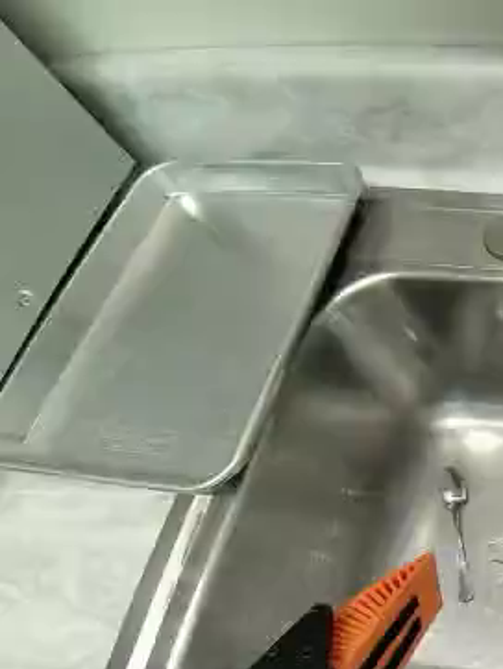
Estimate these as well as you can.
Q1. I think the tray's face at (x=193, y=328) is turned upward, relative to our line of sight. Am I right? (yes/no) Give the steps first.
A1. Normal (right, down, forward): [-0.57, -0.53, -0.63]
Result: Yes.

